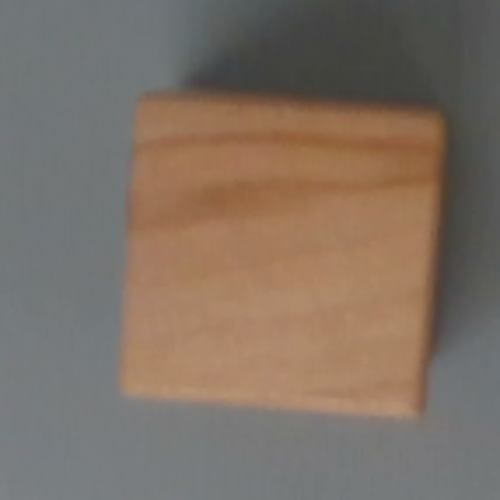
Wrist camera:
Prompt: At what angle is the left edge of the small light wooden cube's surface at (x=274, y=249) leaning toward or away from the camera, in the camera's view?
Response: 6 degrees away from the camera

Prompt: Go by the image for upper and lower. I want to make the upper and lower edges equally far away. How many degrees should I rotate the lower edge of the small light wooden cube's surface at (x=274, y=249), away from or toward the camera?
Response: Turn it 6 degrees toward the camera

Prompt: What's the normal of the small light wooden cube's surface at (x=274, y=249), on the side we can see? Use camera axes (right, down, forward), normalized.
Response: x=-0.12, y=0.10, z=-0.99

